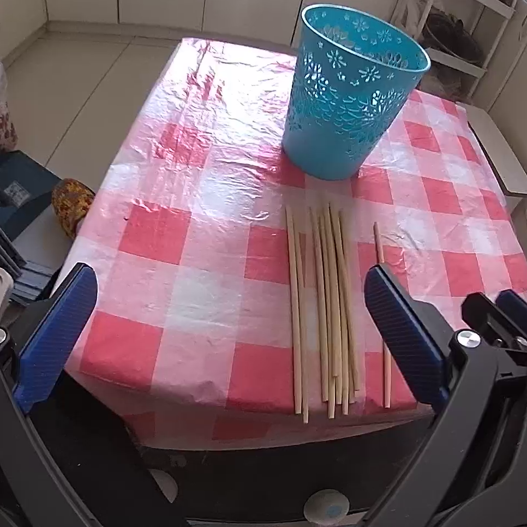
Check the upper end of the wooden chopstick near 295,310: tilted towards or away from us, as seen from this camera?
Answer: away from us
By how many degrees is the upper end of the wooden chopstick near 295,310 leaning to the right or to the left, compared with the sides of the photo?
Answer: to the left by 2 degrees
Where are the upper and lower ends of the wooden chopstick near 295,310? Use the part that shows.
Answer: 288,206 and 297,413
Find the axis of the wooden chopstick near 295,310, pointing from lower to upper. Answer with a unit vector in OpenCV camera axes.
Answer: [-0.01, -0.88, 0.48]
